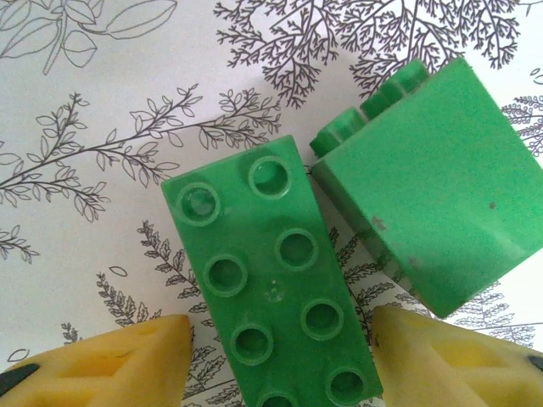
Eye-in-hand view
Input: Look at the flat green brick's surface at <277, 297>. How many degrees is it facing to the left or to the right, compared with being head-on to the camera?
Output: 1° left
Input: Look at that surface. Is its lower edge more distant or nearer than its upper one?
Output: More distant
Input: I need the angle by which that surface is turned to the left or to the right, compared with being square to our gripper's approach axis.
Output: 1° left
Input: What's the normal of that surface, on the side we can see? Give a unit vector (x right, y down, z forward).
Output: x=-0.03, y=0.08, z=-1.00
